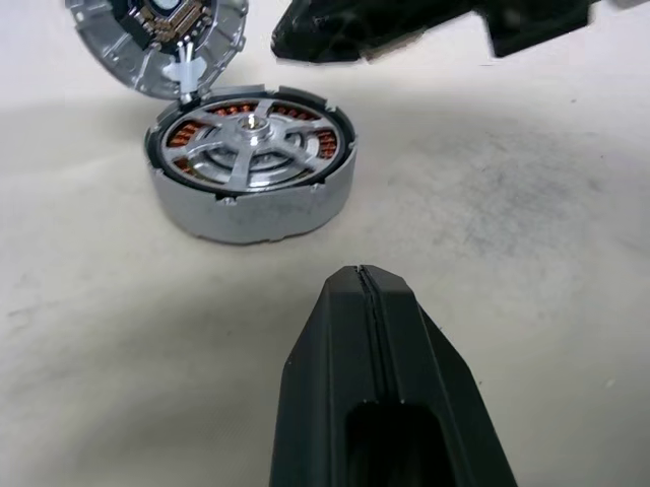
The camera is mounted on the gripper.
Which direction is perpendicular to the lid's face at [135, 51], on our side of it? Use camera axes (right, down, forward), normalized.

(0.84, 0.16, -0.52)

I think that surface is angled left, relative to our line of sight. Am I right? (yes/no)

no

